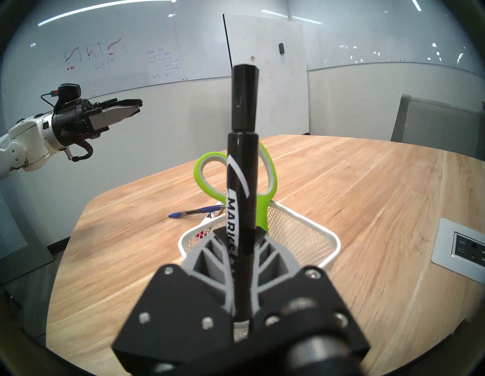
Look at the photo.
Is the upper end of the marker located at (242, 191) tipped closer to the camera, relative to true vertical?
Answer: no
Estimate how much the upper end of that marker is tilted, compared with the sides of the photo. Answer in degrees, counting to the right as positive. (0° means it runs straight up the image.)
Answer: 1
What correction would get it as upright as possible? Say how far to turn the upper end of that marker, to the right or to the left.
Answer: turn it 10° left
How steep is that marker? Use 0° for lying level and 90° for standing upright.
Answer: 74°
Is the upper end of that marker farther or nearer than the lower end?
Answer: nearer
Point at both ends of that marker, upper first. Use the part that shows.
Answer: (244, 64) and (240, 321)
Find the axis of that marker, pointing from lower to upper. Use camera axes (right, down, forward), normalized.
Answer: [0.01, -0.98, -0.22]
